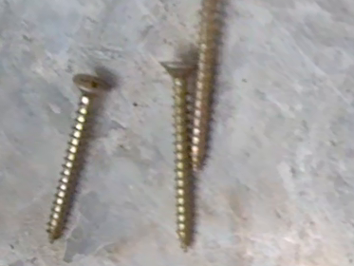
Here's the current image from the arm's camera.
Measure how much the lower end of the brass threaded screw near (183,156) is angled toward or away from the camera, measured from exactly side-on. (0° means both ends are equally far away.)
Away from the camera by 12°.
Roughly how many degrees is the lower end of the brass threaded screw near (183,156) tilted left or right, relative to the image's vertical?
Right by 1°.
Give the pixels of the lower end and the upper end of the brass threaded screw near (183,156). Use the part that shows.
(184,248) and (182,61)
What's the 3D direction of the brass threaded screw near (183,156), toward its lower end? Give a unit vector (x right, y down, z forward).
(-0.01, 0.98, 0.18)
